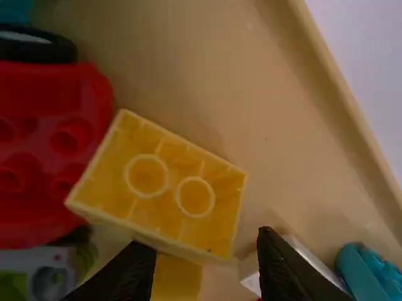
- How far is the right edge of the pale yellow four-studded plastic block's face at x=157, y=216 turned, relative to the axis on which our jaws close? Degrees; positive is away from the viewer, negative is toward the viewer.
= 25
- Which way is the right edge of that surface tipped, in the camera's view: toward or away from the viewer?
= away
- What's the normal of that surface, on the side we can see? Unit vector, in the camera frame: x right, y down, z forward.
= [0.40, -0.27, -0.88]
